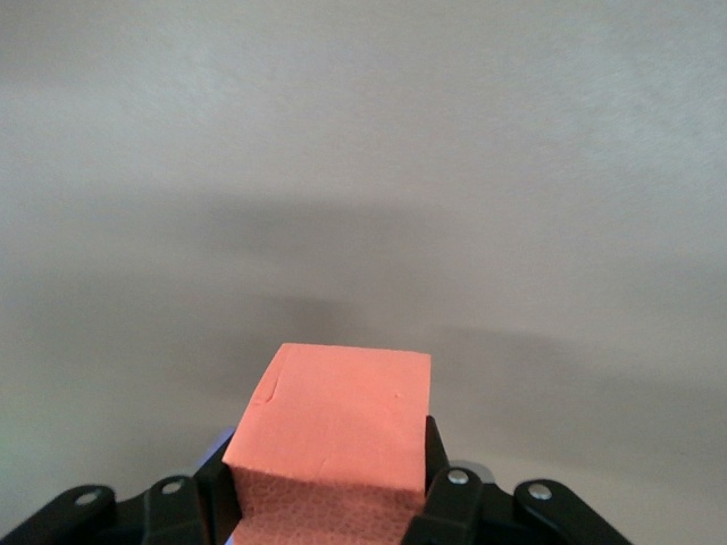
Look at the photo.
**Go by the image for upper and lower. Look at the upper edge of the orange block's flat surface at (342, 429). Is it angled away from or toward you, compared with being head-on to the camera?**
away

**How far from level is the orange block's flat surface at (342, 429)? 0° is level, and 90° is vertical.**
79 degrees

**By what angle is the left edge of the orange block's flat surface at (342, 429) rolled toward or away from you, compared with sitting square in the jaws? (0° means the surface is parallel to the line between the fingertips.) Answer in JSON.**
{"direction": "away", "degrees": 1}

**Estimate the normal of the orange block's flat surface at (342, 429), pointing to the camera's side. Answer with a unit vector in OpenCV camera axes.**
[-0.03, -0.90, -0.43]

